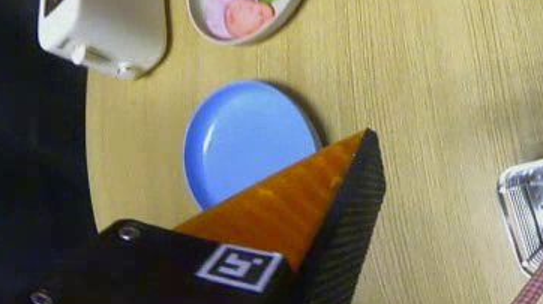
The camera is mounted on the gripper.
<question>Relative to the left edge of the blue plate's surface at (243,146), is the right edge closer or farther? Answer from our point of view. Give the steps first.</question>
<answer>Normal (right, down, forward): [-0.63, -0.01, -0.77]
Result: closer</answer>
